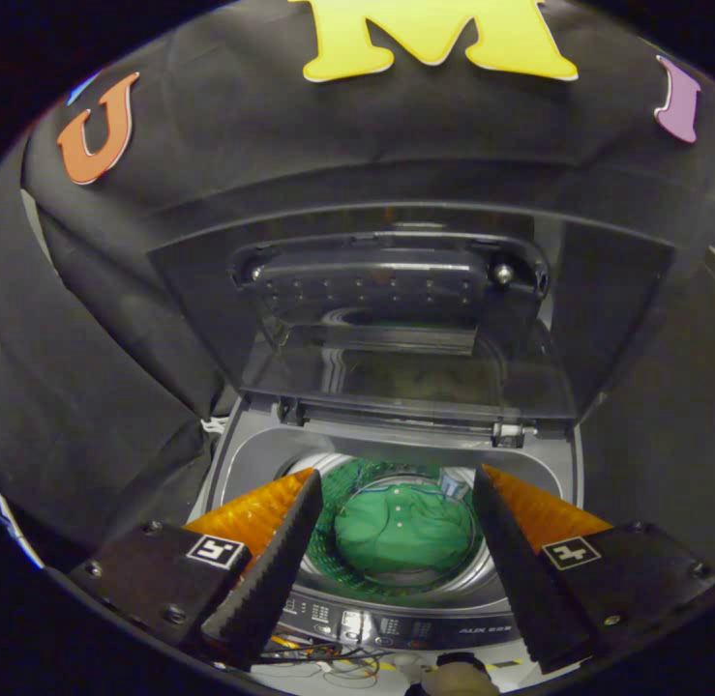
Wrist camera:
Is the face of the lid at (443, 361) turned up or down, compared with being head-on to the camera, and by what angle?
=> 48 degrees down
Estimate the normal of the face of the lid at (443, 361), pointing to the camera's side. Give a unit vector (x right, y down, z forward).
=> x=-0.24, y=0.70, z=-0.67
